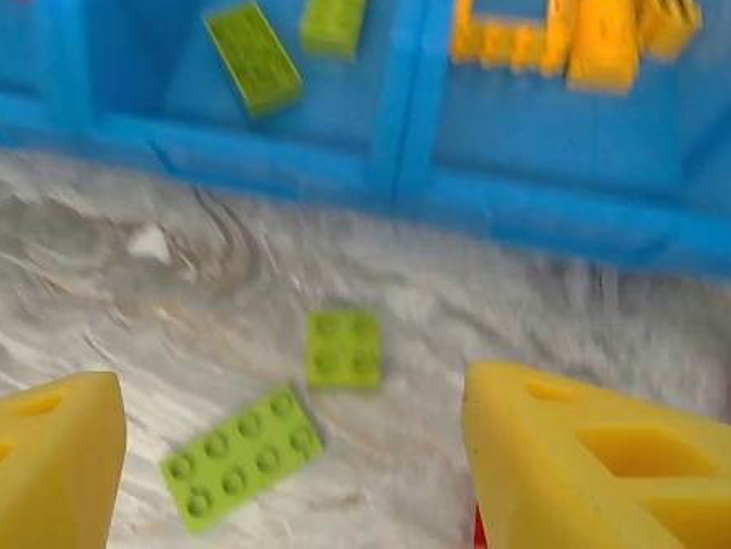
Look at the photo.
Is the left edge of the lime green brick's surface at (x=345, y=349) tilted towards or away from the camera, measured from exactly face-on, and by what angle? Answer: 1° away from the camera
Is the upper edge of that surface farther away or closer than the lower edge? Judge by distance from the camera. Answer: farther away
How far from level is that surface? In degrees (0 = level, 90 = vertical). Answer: 2°
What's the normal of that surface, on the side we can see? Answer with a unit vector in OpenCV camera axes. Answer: [0.01, -0.33, -0.94]
